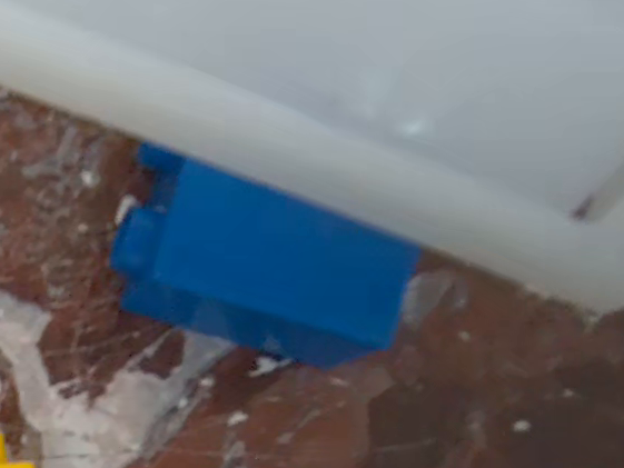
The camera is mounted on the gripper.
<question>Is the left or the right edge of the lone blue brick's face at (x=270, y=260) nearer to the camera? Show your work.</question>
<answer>Normal (right, down, forward): x=0.47, y=-0.26, z=-0.84
Result: The left edge.</answer>
